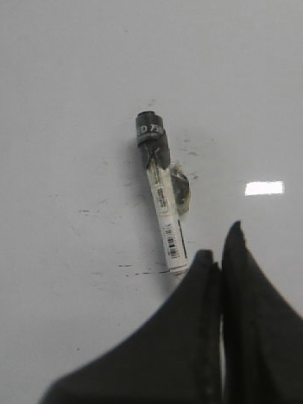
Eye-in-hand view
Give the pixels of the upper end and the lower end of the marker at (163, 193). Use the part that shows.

(146, 111) and (180, 274)

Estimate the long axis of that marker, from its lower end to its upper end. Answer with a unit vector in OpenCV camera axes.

(-0.20, -0.98, 0.00)

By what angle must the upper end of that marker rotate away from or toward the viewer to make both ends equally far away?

turn it 1 deg toward the viewer

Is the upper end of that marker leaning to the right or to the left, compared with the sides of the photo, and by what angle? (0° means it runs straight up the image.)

12 deg to the left

